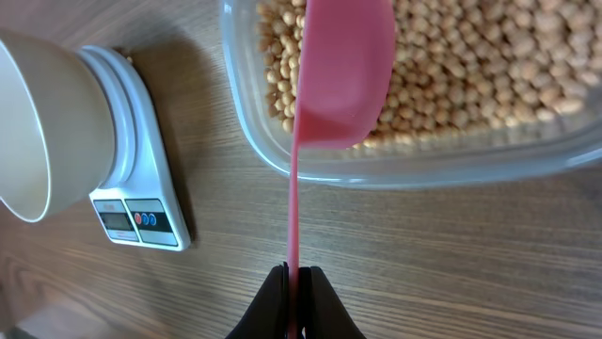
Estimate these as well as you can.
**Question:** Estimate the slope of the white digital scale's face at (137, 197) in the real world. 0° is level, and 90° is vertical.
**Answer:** 7°.

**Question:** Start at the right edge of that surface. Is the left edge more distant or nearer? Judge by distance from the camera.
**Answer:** More distant.

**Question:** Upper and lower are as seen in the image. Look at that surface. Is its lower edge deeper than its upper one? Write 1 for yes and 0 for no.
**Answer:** 1

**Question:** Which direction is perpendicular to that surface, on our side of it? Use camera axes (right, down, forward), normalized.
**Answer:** (-0.47, 0.35, -0.81)

